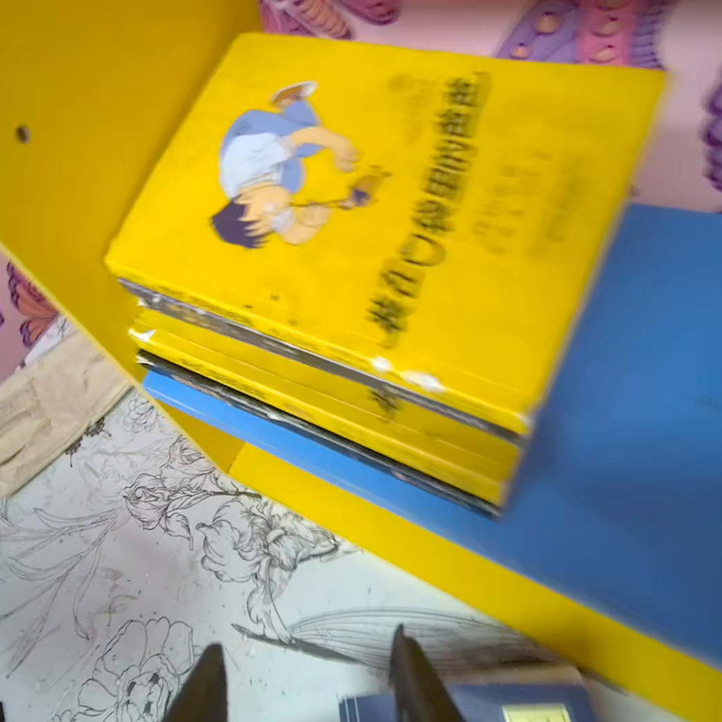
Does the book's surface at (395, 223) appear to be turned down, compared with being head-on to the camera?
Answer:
nope
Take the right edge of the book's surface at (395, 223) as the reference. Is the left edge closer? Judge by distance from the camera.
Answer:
nope
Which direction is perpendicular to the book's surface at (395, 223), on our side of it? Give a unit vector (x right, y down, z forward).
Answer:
x=-0.21, y=-0.45, z=-0.87
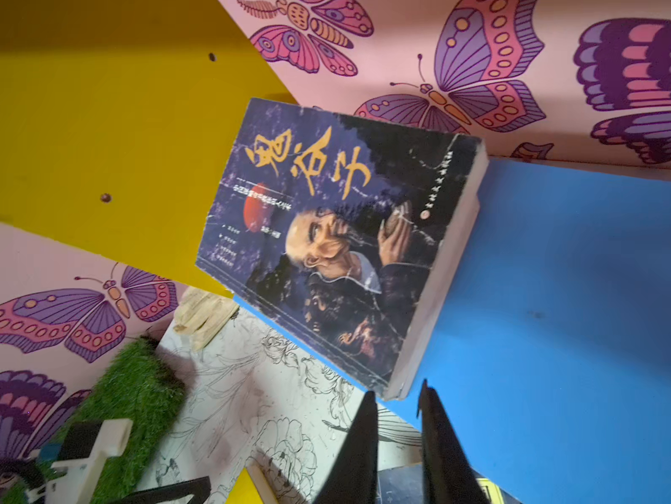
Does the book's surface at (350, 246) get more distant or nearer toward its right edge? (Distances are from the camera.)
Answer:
nearer
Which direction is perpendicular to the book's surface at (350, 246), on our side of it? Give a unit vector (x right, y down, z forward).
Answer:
x=-0.61, y=-0.24, z=-0.76
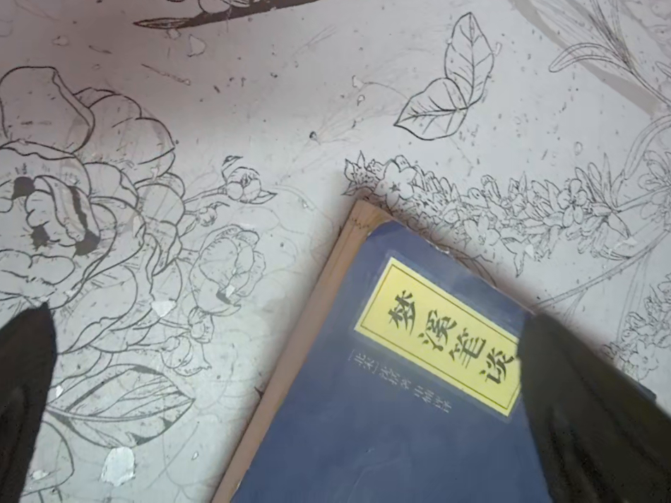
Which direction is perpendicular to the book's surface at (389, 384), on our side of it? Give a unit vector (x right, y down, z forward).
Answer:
x=0.40, y=0.33, z=-0.85
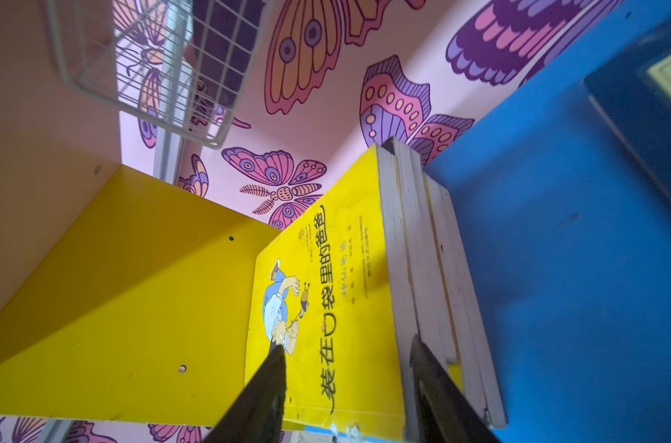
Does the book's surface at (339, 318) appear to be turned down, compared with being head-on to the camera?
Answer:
nope
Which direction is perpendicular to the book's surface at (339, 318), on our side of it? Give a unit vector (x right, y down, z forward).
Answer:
x=-0.84, y=-0.27, z=-0.48
